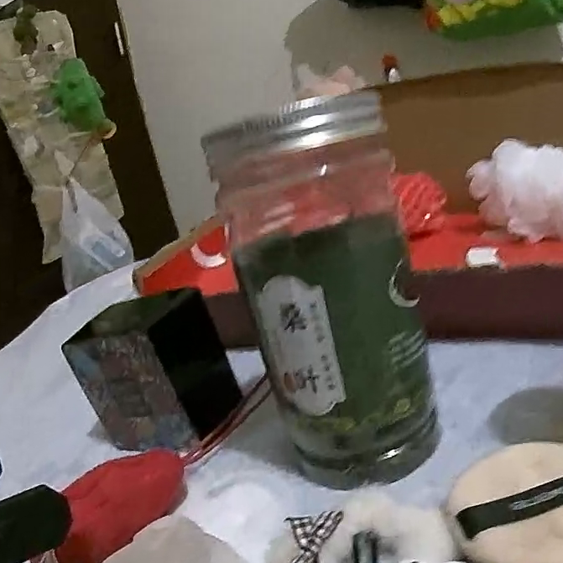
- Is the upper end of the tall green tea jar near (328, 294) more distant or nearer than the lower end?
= nearer
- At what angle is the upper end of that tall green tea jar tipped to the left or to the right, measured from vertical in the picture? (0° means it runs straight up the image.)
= 15 degrees to the left
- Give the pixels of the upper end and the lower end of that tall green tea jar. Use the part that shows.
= (281, 106) and (380, 483)
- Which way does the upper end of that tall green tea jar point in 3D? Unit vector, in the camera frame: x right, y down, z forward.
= [-0.28, -0.94, -0.21]
